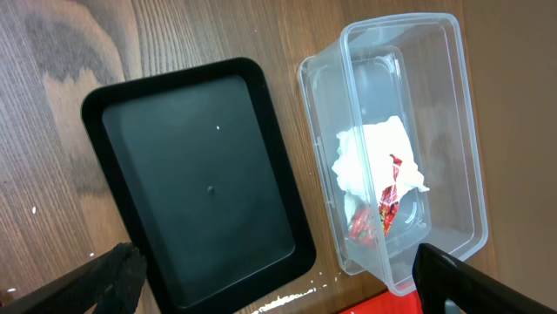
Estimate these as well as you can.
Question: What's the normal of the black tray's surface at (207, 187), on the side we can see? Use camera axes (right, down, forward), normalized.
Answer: x=0.38, y=0.03, z=-0.92

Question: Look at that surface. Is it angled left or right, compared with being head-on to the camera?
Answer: right

